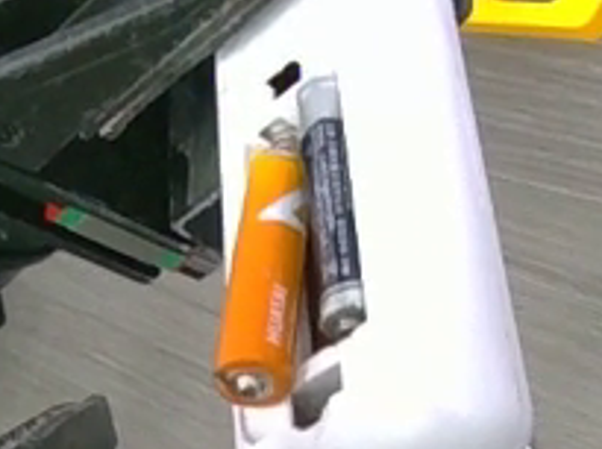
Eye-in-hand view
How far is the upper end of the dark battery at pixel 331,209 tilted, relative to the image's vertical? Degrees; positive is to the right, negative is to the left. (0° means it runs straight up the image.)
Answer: -6
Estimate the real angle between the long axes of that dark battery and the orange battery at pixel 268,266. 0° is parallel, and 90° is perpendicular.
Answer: 8 degrees
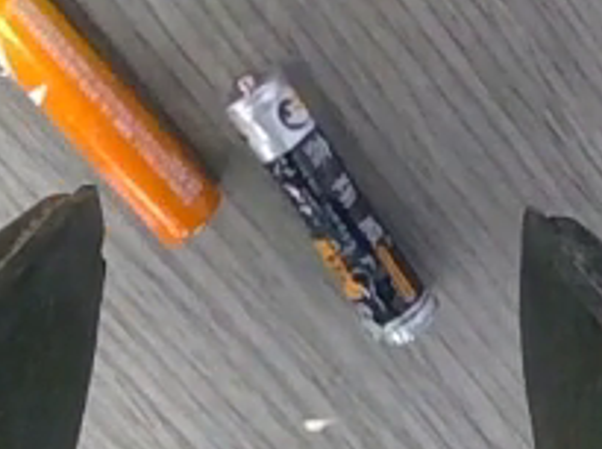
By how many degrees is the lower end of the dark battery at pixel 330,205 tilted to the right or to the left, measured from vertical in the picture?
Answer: 32 degrees right
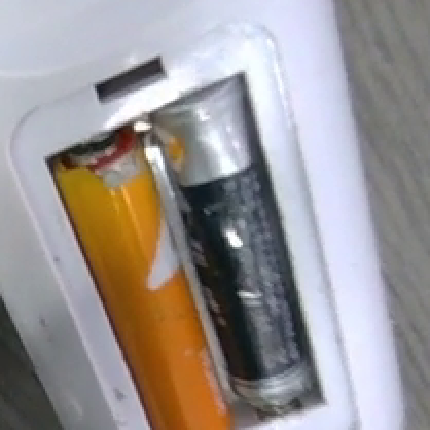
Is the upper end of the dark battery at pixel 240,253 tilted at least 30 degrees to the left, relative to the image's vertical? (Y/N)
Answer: N
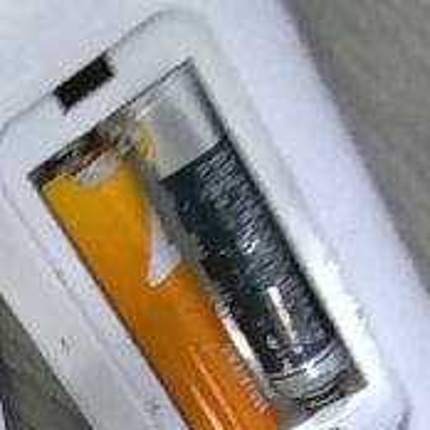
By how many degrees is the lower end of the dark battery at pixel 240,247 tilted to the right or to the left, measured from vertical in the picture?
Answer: 28 degrees right
